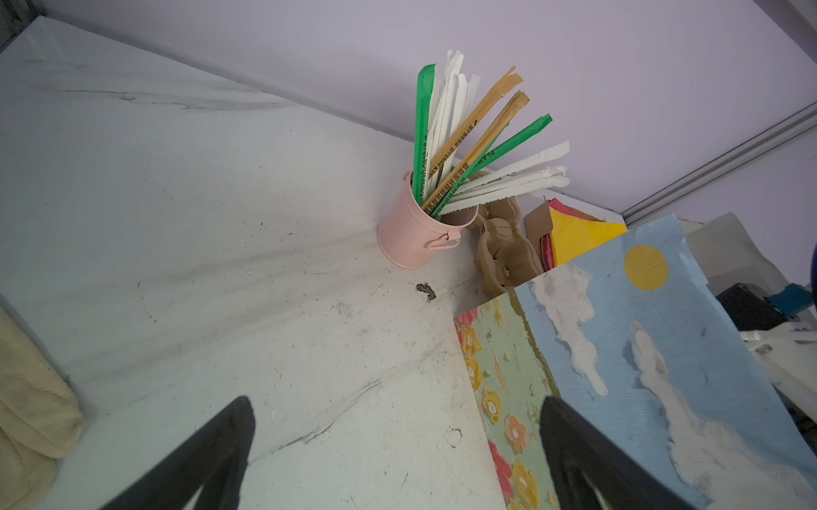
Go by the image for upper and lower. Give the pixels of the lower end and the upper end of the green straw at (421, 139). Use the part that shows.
(417, 204) and (426, 63)
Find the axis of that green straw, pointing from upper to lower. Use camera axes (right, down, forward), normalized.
[-0.03, 0.63, 0.78]
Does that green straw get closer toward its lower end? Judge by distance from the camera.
No.
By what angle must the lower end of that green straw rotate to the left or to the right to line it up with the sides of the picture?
Turn it 4 deg right.
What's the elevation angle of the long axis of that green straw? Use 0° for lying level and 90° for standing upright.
65 deg.
